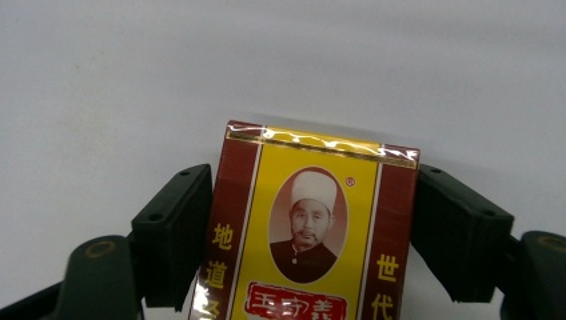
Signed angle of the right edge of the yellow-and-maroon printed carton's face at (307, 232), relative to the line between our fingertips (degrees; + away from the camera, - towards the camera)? -5
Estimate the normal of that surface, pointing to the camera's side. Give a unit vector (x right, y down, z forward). (-0.08, -0.08, -0.99)
